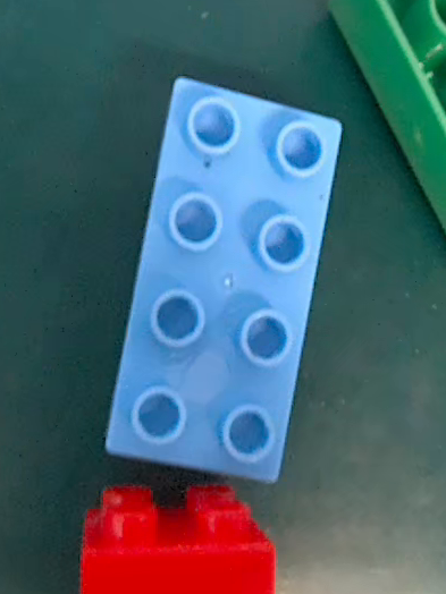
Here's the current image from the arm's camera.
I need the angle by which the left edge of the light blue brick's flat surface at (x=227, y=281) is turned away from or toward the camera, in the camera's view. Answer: 9° toward
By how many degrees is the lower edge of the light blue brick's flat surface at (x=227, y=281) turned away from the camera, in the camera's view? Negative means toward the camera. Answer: -1
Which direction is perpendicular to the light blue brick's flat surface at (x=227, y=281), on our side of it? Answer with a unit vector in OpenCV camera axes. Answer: x=0.15, y=-0.01, z=-0.99
